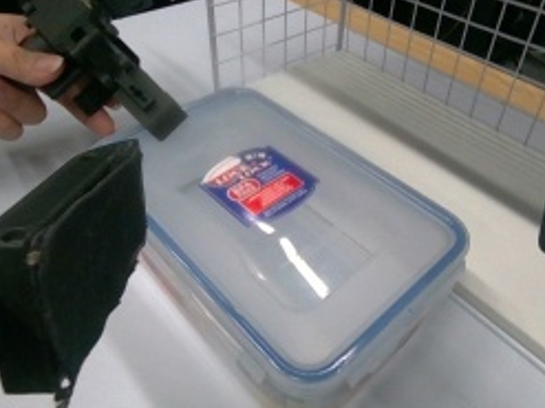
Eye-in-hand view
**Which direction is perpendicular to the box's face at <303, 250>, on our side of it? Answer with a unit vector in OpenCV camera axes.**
[0.01, -0.70, -0.71]

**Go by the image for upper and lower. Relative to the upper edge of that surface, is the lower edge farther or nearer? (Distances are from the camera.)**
Nearer.

